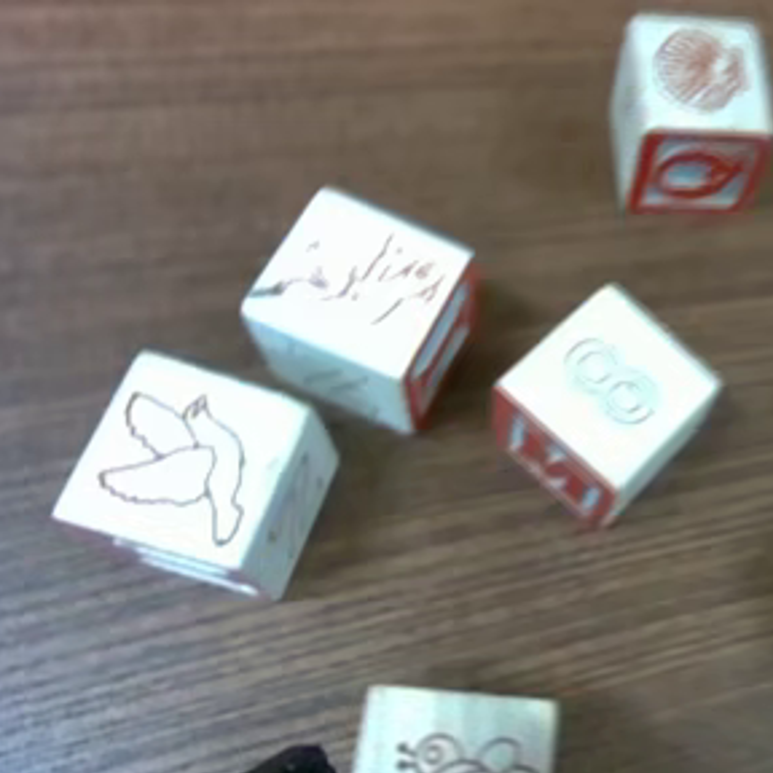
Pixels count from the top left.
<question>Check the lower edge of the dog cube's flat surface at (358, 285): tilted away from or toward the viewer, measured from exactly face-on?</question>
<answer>Toward the viewer.</answer>
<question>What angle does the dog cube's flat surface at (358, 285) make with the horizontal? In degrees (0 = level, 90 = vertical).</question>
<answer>2°.</answer>
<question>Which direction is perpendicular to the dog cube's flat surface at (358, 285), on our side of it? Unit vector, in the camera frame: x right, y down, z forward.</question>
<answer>[-0.08, -0.37, -0.92]</answer>
